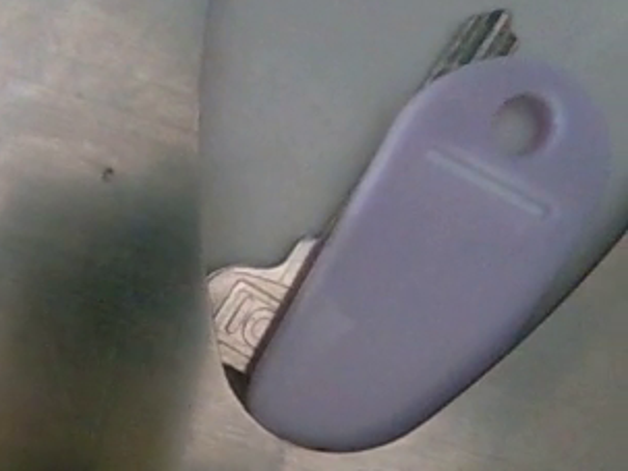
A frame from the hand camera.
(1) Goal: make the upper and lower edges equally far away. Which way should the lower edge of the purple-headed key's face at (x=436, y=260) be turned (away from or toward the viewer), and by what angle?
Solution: turn it away from the viewer by 1°
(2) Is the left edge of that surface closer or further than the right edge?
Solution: closer
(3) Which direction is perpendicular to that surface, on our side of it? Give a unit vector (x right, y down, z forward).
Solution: [0.22, -0.05, -0.97]
